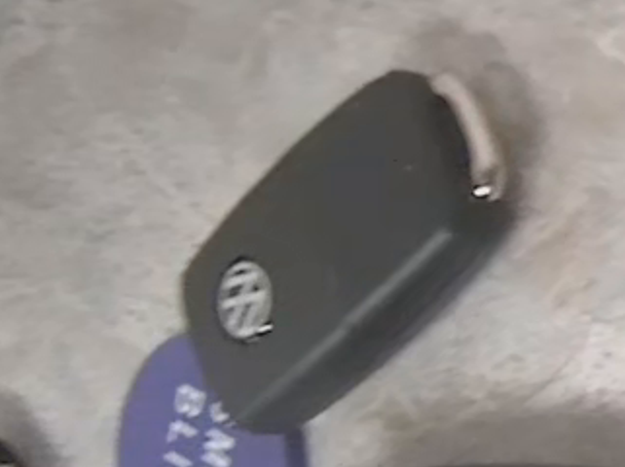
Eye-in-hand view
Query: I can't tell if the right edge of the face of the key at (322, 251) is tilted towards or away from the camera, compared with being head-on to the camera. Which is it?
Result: towards
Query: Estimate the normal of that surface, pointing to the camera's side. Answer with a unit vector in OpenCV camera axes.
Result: x=-0.81, y=-0.05, z=-0.59
